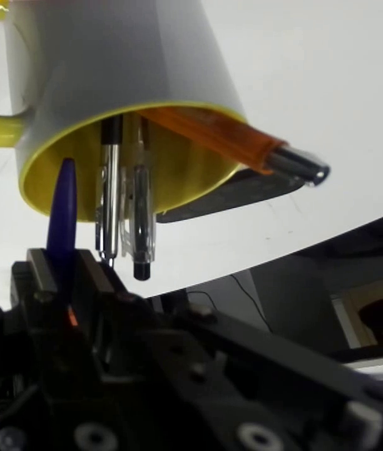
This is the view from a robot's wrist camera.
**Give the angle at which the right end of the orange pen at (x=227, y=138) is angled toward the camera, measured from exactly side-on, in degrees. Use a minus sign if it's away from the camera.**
24

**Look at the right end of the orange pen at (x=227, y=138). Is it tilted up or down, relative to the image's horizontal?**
Down.

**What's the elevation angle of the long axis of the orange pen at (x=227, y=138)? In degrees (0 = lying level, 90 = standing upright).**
50°.

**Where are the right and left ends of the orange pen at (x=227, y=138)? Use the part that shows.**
(x=326, y=177) and (x=142, y=105)

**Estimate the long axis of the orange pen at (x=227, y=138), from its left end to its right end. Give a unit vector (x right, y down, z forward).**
(0.78, 0.50, -0.36)

